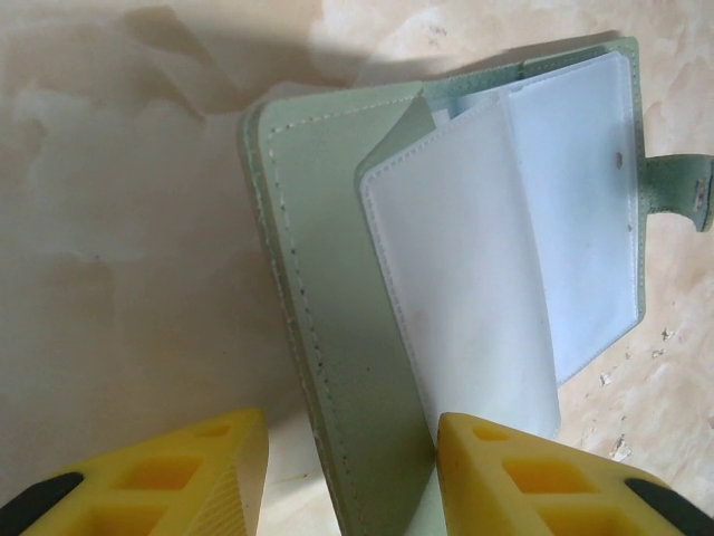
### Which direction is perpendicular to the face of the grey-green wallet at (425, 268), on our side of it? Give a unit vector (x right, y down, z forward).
x=0.66, y=0.04, z=-0.75

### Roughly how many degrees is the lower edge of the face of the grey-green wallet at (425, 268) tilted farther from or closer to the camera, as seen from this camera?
3 deg farther

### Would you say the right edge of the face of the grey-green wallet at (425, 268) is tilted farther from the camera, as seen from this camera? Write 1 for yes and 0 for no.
1

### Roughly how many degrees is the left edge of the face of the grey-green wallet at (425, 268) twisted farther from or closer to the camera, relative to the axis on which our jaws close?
41 deg closer

